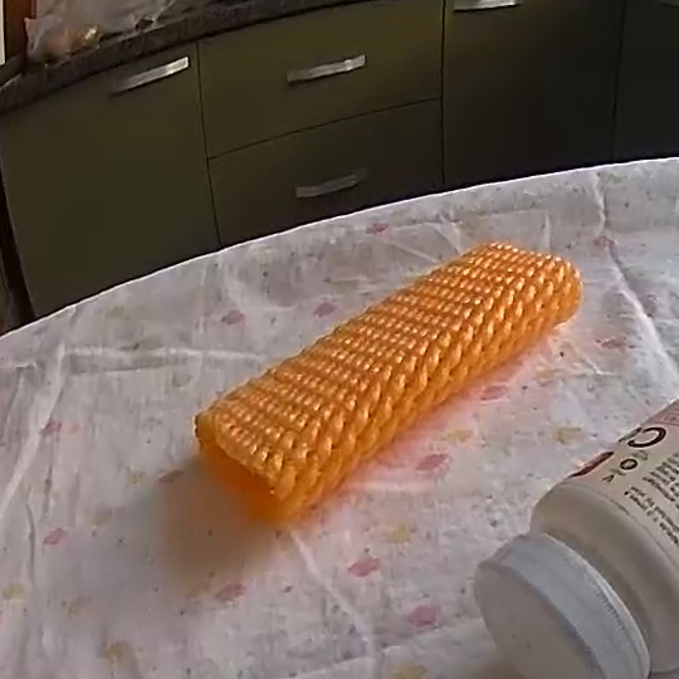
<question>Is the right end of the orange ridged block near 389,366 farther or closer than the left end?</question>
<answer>farther</answer>
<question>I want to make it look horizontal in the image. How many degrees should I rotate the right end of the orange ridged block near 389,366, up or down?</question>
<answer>turn it 34° down</answer>
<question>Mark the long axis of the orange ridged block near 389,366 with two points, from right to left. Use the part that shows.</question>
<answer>569,255 and 222,491</answer>
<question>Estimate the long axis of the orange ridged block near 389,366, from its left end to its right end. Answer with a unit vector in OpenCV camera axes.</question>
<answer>x=0.78, y=-0.44, z=0.44</answer>
